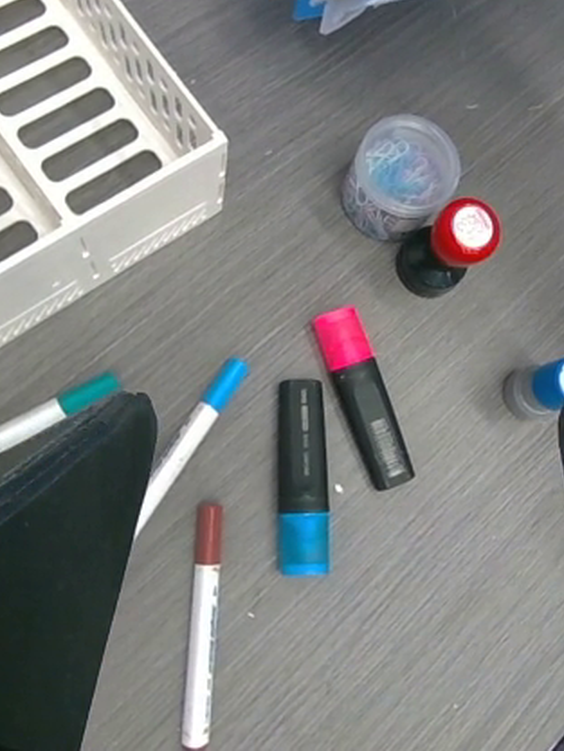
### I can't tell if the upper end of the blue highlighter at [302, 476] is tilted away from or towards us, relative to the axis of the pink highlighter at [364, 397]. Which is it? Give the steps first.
Ends: upper [299, 380]; lower [304, 576]
Axis, lower to upper (right, down, forward): (-0.02, -0.98, 0.21)
Other ends: upper [334, 310]; lower [394, 486]
Other axis, lower to upper: (-0.32, -0.95, 0.04)
Result: away

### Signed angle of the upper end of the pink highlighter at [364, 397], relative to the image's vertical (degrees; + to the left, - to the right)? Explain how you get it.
Ends: upper [334, 310]; lower [394, 486]
Result: 19

